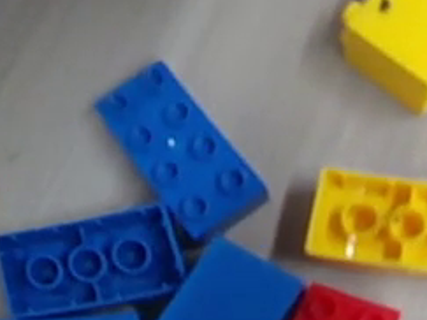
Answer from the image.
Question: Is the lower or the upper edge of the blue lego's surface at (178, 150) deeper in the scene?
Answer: the upper edge

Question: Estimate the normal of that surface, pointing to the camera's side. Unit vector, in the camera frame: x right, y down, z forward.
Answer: [-0.11, -0.31, -0.94]

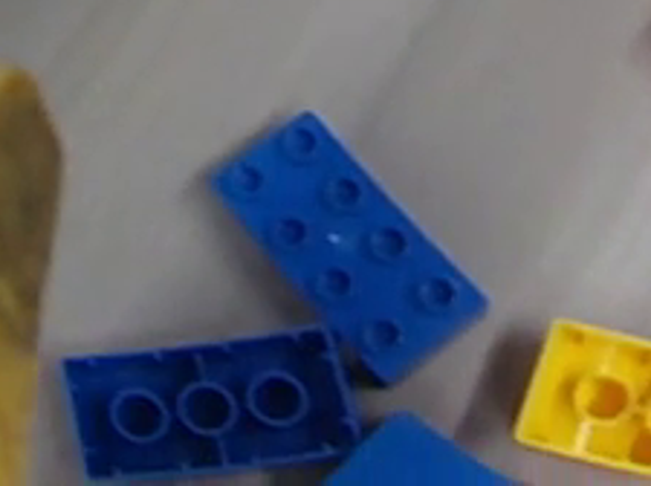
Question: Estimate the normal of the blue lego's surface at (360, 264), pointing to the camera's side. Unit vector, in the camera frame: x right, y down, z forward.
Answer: [-0.10, -0.28, -0.95]

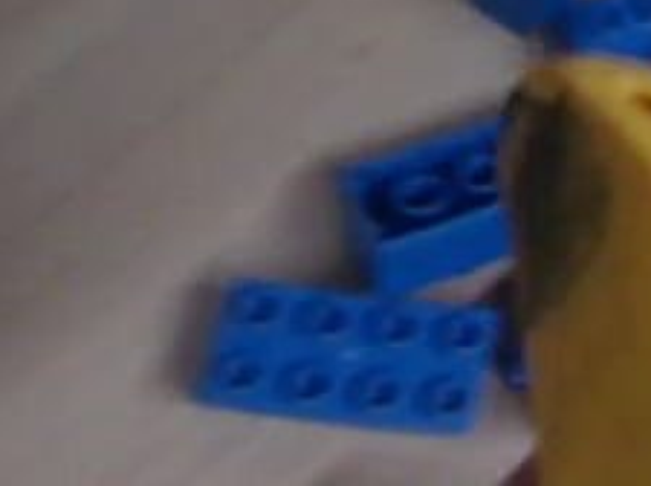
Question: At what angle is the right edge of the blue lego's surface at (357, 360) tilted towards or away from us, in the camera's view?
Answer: away from us by 7 degrees

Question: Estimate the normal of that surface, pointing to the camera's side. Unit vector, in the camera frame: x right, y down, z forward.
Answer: [0.09, -0.16, -0.98]

